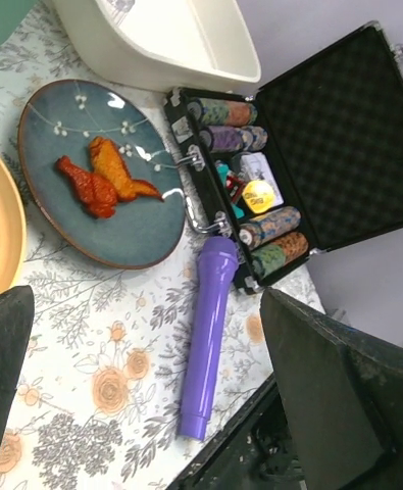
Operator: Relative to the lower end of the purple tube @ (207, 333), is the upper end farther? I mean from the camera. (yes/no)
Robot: yes
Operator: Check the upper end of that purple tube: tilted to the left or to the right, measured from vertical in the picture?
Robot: right
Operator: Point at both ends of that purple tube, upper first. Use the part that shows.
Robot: (222, 237) and (191, 438)
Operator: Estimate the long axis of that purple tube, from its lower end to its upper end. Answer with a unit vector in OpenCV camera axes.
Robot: (0.15, -0.84, 0.52)
